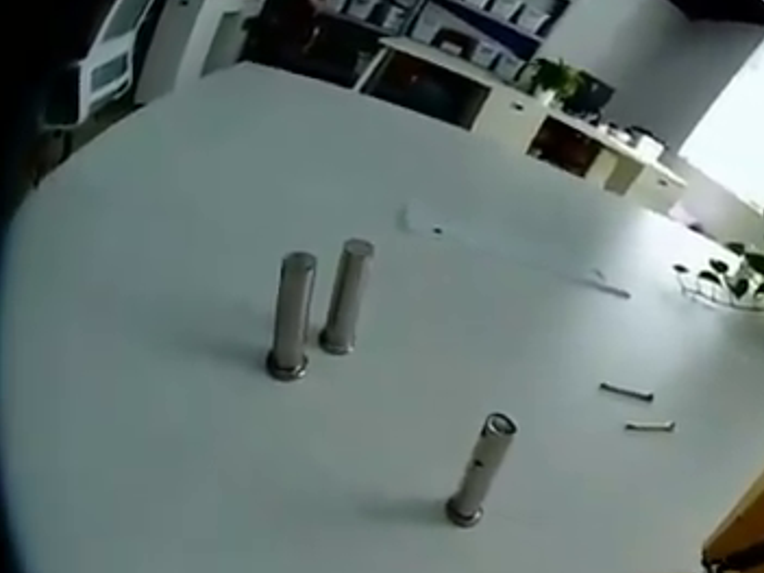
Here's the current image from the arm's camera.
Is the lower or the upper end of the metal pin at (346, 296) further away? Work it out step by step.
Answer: Ends: upper (360, 239); lower (335, 354)
Axis, lower to upper (right, down, forward): (0.24, -0.84, -0.48)
Result: The lower end.
